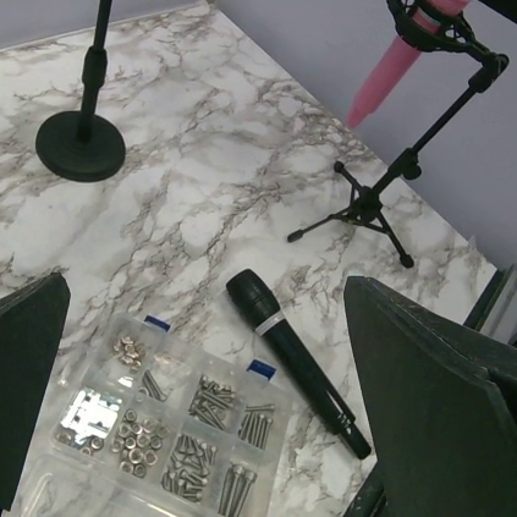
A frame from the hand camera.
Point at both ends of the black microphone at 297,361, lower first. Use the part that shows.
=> 365,458 and 236,275
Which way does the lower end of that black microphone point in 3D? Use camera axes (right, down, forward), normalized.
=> (0.58, 0.81, -0.10)
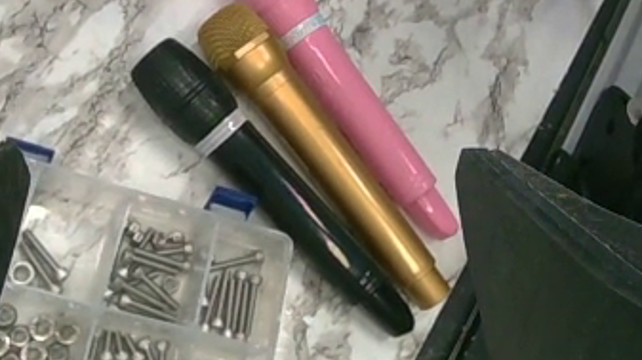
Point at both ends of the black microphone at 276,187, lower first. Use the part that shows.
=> 411,329 and 148,52
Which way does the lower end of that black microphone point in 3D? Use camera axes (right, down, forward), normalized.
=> (0.68, 0.71, 0.21)
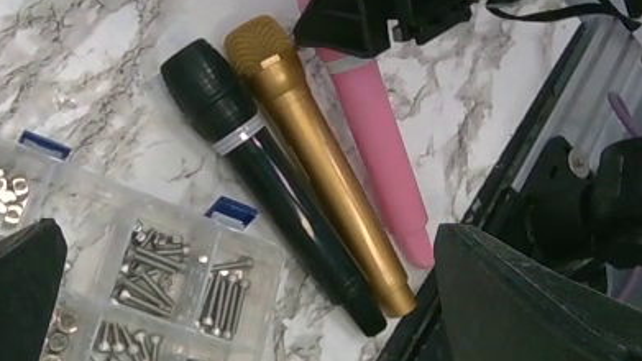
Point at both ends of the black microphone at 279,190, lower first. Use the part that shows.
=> 379,332 and 180,51
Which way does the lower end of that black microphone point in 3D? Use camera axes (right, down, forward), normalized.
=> (0.55, 0.80, 0.26)
